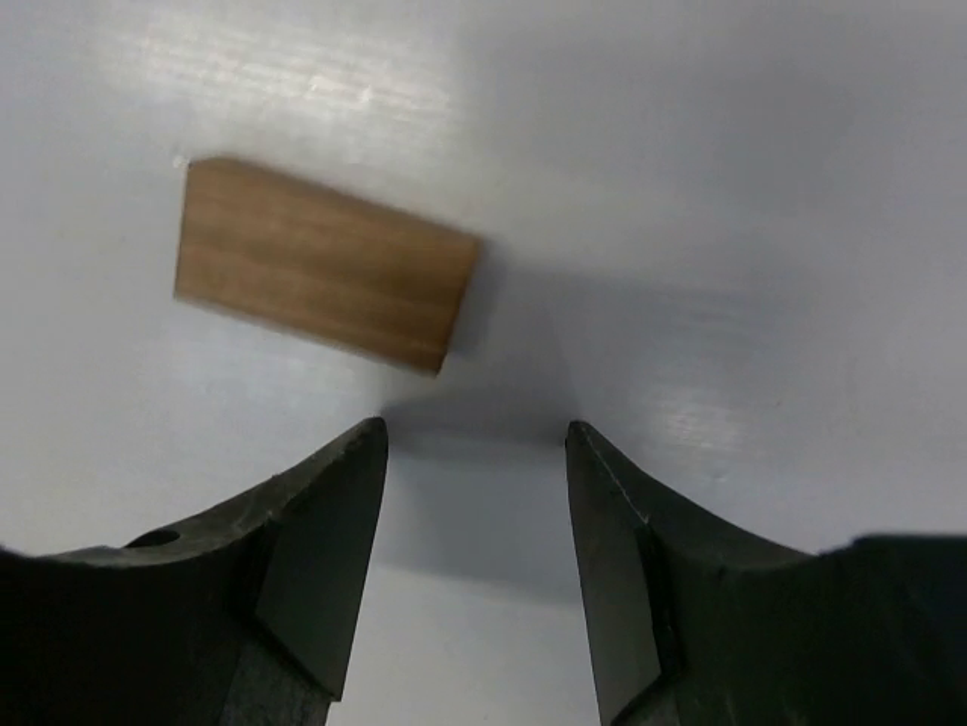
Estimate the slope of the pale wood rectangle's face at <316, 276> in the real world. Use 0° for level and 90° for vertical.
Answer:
0 deg
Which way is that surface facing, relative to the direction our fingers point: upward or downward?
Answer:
upward
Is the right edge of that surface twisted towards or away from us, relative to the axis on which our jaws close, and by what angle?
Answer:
towards us by 1 deg
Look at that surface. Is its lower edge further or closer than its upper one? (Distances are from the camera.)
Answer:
further
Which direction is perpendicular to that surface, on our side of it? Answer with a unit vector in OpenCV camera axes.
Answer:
x=-0.05, y=0.39, z=-0.92
